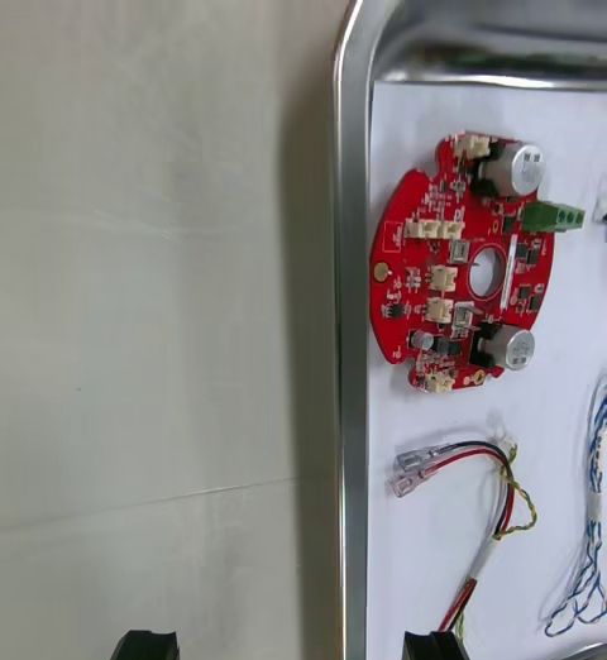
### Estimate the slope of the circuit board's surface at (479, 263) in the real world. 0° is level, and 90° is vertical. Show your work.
Normal (right, down, forward): (0.42, 0.23, -0.88)
Up: (0.35, 0.19, -0.92)
Result: 5 degrees

